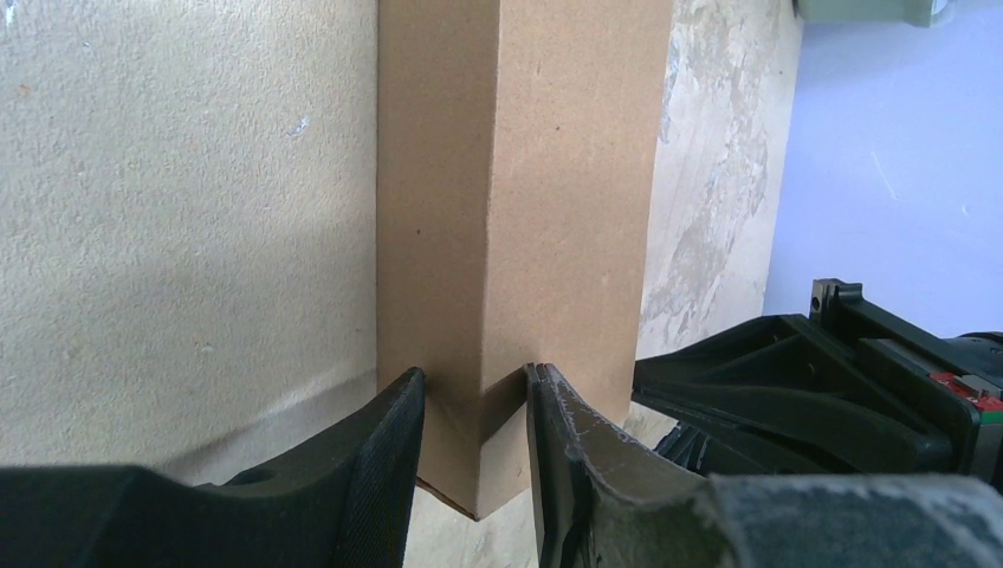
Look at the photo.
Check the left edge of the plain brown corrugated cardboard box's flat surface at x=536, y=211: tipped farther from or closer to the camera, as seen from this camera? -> Closer
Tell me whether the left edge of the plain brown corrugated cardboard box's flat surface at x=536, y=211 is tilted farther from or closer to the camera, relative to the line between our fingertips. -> Closer
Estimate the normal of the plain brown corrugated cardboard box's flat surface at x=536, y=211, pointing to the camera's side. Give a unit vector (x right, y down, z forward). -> (0.74, 0.17, -0.65)
